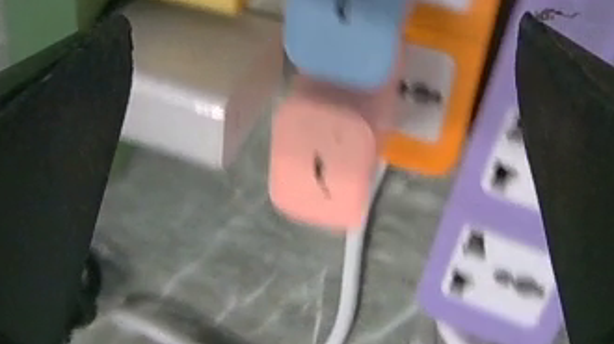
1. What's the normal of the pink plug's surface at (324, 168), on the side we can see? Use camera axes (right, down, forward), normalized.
[-0.31, 0.63, -0.71]
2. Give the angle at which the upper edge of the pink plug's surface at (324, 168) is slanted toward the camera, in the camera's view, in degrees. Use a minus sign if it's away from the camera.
41
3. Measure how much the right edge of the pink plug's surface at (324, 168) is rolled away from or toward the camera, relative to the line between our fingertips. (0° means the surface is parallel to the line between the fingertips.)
15° toward the camera
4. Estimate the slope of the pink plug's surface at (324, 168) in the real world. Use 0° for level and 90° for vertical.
1°
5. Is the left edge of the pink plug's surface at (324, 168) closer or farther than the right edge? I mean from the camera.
farther
